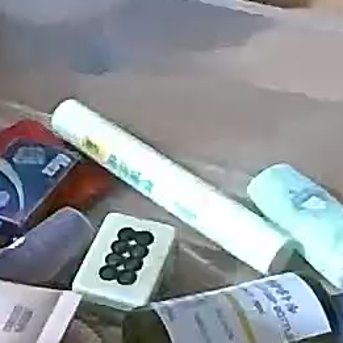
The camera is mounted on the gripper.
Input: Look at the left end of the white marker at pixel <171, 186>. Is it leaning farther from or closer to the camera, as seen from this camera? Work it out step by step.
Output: Ends: left <55, 107>; right <287, 264>
Axis, right to left (right, down, forward): x=-0.74, y=-0.50, z=0.45
Result: Farther
